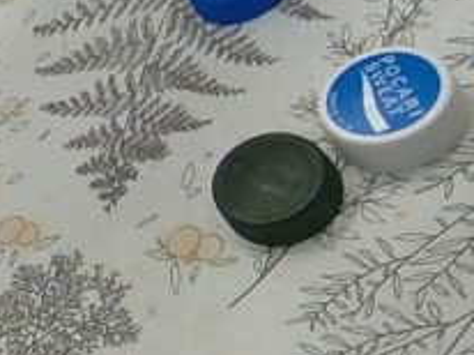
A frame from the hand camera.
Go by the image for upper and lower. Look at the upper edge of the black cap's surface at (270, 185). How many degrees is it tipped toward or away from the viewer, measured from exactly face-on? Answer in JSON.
{"direction": "away", "degrees": 26}
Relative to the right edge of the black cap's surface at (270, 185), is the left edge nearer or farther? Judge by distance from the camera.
farther
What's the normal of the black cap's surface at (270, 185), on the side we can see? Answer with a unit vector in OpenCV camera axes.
[-0.31, -0.43, -0.85]
